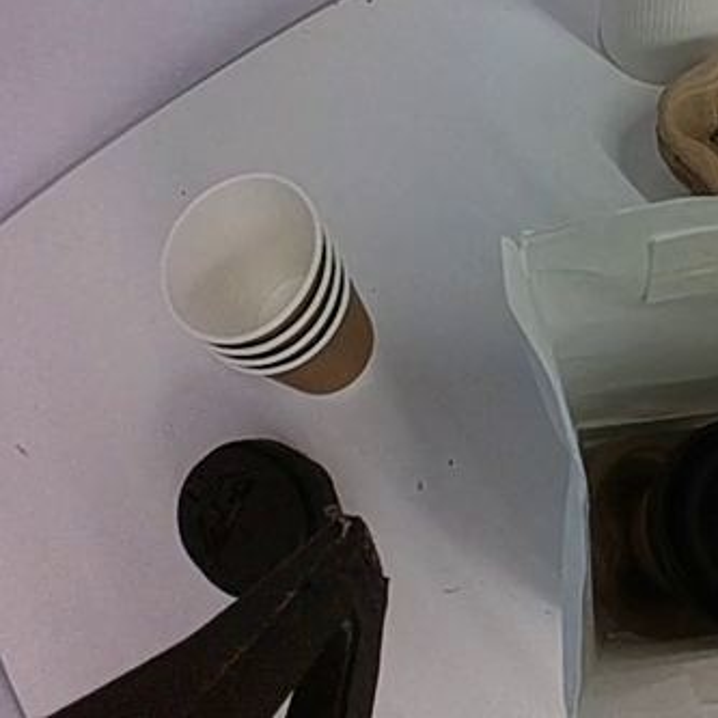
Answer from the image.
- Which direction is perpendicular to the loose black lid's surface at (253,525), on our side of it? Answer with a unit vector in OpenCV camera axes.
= (-0.32, -0.18, -0.93)
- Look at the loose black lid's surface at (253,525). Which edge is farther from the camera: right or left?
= Left
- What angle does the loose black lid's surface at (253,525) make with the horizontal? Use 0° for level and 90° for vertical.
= 7 degrees
